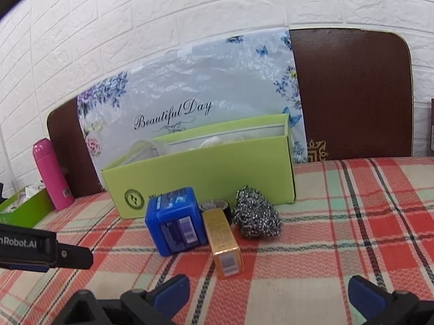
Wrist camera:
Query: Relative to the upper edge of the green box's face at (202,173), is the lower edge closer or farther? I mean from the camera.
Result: farther
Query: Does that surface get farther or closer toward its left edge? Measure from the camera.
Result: farther
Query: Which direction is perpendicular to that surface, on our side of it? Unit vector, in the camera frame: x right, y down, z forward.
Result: (-0.25, 0.38, -0.89)
